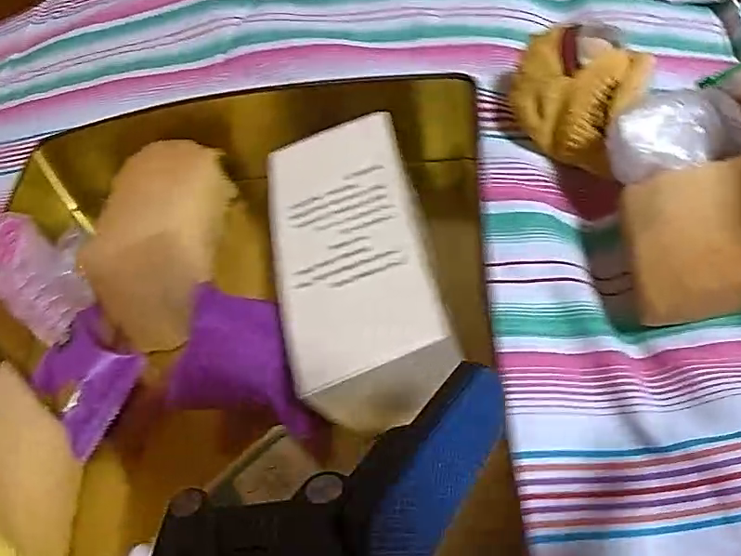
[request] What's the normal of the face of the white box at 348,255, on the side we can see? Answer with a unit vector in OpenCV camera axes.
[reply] x=-0.31, y=-0.47, z=-0.82
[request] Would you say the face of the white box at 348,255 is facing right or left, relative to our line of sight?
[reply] Left
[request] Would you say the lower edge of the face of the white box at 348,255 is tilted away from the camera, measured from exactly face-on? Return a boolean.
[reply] False
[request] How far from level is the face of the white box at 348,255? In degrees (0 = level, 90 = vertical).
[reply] 2°
